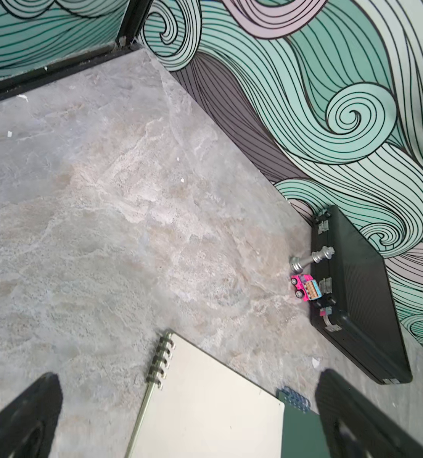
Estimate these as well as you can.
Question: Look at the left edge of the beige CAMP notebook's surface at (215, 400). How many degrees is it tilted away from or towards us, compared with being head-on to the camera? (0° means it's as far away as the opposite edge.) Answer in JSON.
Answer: {"direction": "towards", "degrees": 39}

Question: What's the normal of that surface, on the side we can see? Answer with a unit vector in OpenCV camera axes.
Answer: (0.62, -0.35, -0.71)

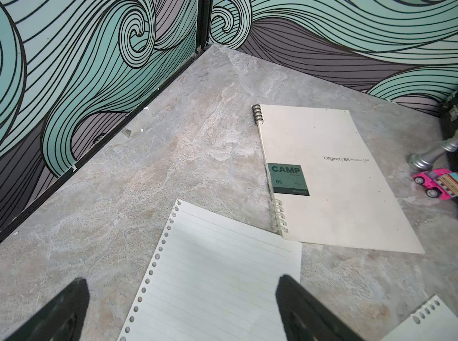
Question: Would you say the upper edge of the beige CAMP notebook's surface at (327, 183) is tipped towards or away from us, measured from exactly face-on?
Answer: Away

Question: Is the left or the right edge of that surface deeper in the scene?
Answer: Right

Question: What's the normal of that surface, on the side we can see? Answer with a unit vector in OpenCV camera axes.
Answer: (0.21, -0.56, -0.80)

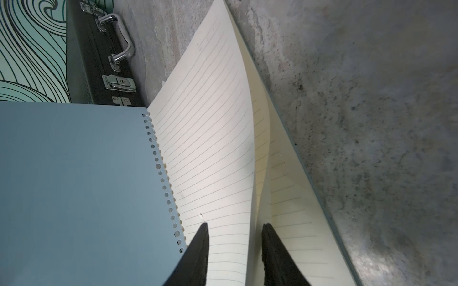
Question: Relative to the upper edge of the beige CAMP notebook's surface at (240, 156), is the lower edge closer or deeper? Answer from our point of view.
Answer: Deeper

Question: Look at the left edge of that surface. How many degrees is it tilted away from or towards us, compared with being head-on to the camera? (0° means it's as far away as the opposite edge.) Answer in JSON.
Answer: {"direction": "away", "degrees": 37}

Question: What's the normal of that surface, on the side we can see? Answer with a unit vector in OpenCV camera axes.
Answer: (-0.65, 0.08, -0.75)

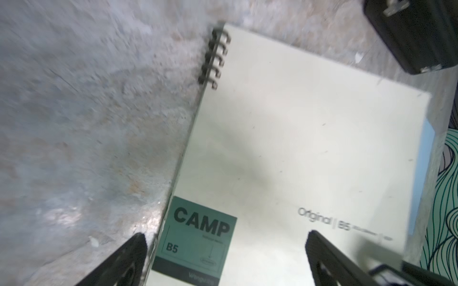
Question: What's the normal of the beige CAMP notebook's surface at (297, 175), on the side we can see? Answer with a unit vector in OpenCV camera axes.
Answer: (0.05, -0.07, -1.00)

